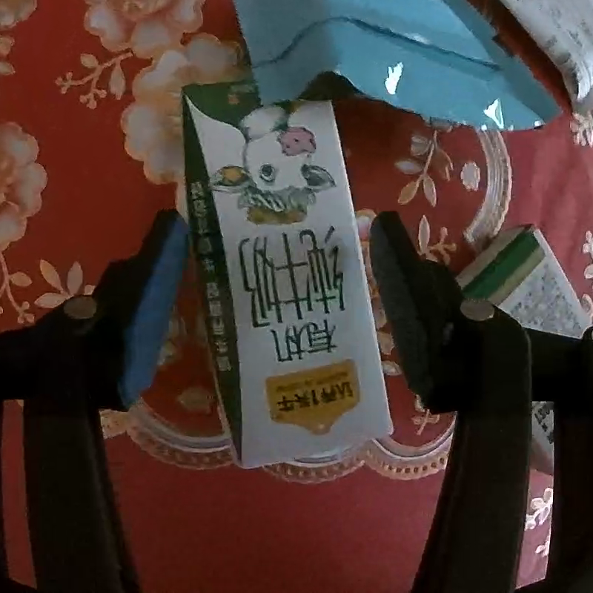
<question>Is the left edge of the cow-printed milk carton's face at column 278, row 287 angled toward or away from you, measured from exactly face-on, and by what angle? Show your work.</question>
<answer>Normal (right, down, forward): (0.18, 0.03, -0.98)
Result: 8 degrees toward</answer>
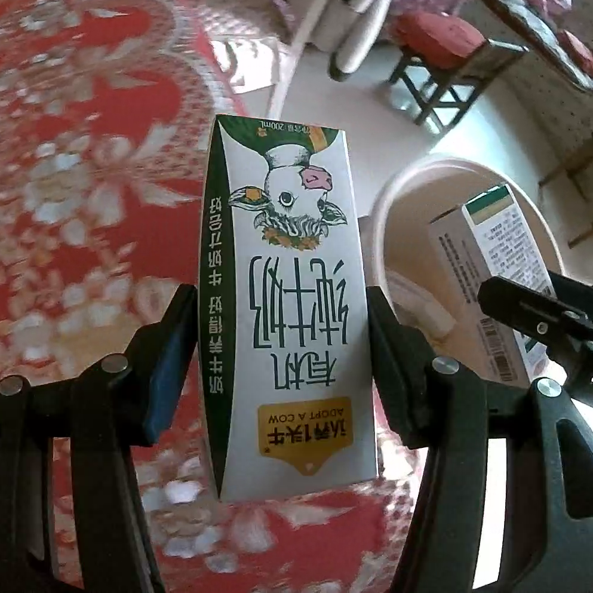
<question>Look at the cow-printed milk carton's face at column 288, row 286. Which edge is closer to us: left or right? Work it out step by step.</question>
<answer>Normal (right, down, forward): (0.27, -0.18, -0.95)
Result: left</answer>
